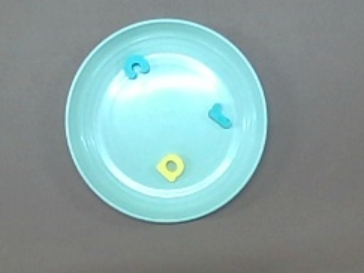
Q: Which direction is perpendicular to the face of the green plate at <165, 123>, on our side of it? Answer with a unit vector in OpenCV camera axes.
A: [0.01, 0.00, -1.00]
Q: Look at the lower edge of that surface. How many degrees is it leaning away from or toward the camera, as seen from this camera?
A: 1 degree toward
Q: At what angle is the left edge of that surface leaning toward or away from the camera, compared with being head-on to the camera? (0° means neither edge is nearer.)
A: 1 degree away
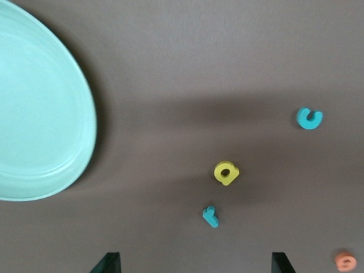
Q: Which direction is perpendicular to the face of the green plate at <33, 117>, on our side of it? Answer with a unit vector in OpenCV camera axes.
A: [-0.11, 0.25, -0.96]
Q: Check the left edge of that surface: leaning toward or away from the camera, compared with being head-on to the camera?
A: away
